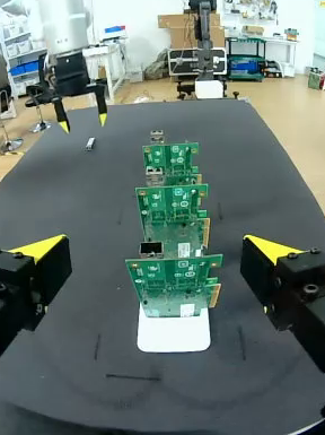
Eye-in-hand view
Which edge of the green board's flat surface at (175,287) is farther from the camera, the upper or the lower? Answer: the lower edge
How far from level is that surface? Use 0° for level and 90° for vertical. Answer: 89 degrees
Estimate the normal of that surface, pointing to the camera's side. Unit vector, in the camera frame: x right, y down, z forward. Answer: [-0.01, 0.73, -0.69]
